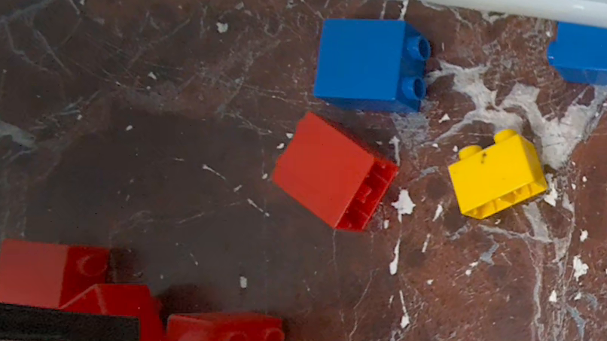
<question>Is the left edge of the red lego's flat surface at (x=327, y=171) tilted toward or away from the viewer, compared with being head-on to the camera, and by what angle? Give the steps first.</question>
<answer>Normal (right, down, forward): [-0.70, -0.18, -0.69]
Result: Away by 43°</answer>
